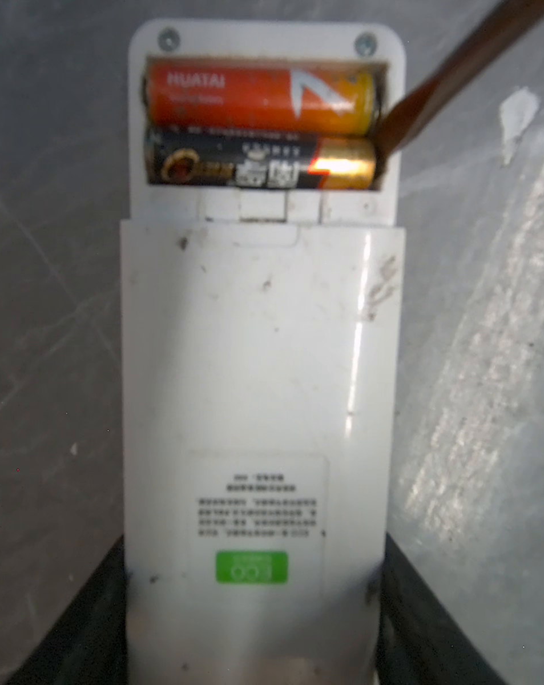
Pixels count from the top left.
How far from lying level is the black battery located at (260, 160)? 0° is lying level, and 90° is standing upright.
8 degrees
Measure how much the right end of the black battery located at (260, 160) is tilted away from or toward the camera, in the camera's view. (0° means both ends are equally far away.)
away from the camera by 1 degree
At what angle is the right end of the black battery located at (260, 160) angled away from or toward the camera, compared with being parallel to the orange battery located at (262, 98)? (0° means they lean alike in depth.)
toward the camera by 1 degree
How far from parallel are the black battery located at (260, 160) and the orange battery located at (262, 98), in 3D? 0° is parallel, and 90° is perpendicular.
1 degree
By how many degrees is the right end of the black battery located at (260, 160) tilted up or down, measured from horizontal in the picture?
down by 2 degrees
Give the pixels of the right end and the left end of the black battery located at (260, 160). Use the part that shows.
(375, 164) and (144, 157)
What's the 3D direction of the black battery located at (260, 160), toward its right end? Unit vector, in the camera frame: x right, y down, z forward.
x=1.00, y=0.02, z=0.06
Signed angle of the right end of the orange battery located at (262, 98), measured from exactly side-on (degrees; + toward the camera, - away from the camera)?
-2
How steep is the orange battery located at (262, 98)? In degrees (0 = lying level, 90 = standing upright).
9 degrees
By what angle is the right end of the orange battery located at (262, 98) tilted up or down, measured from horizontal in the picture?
down by 3 degrees
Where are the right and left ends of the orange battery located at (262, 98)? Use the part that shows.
(379, 104) and (144, 93)
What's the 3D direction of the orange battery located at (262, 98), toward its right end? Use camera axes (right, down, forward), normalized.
x=1.00, y=0.03, z=0.08
